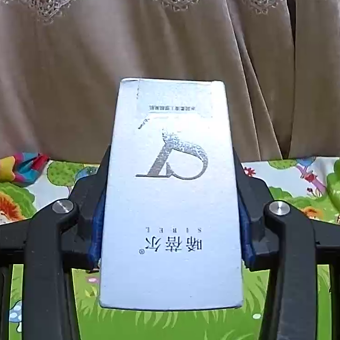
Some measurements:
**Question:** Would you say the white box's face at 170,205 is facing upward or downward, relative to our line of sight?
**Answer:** upward

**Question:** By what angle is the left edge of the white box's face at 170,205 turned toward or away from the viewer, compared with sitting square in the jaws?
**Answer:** 1° toward the viewer

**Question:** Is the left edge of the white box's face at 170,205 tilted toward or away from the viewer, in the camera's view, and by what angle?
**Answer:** 2° toward the viewer

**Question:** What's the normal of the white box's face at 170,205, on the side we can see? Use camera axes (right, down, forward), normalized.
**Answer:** (0.03, -0.33, -0.94)

